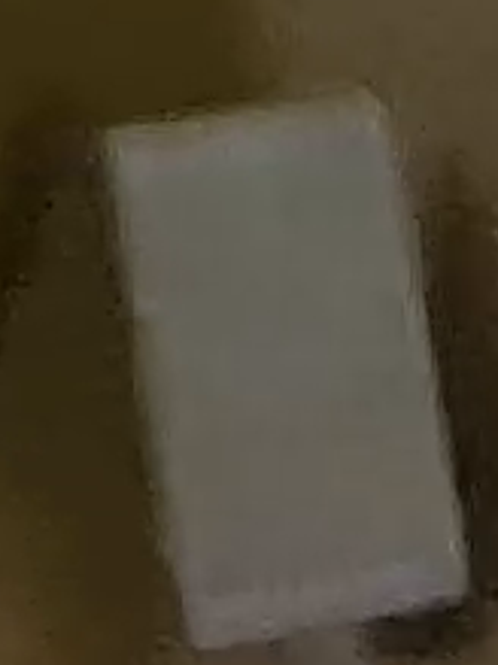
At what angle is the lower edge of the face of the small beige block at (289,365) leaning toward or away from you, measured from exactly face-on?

4 degrees away from me

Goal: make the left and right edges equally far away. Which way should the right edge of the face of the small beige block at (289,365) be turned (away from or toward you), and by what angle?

Turn it 7 degrees toward me

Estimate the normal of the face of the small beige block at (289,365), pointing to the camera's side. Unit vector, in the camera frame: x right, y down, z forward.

[0.10, 0.05, -0.99]

